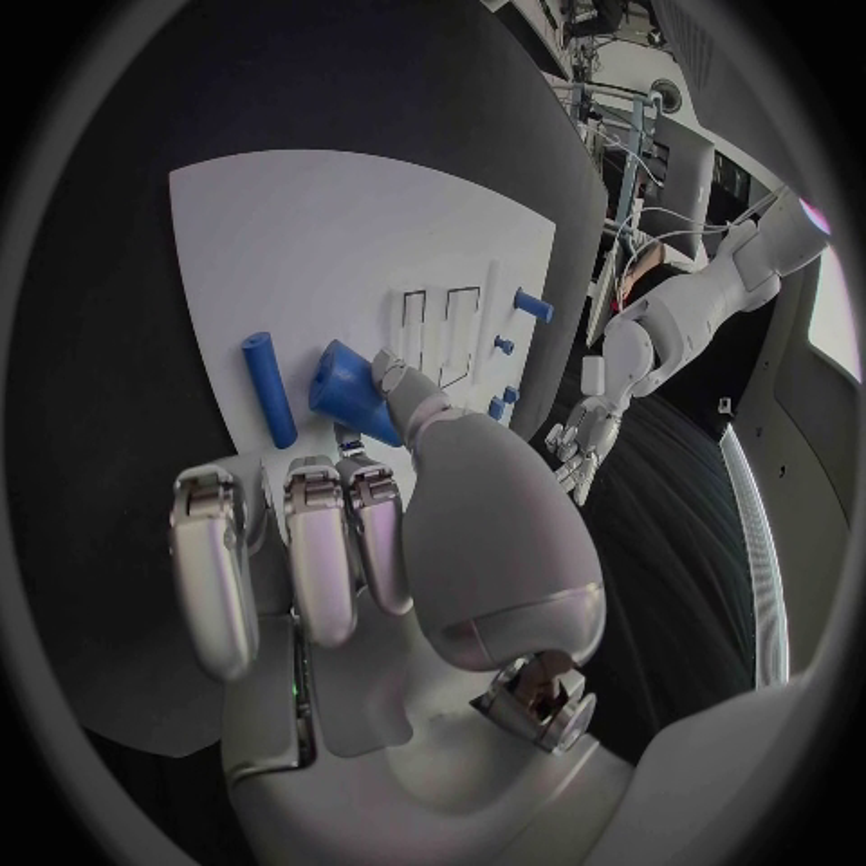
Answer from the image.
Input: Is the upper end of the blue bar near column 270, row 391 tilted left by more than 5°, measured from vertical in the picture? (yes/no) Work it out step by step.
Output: Ends: upper column 253, row 335; lower column 288, row 444
Result: Yes.
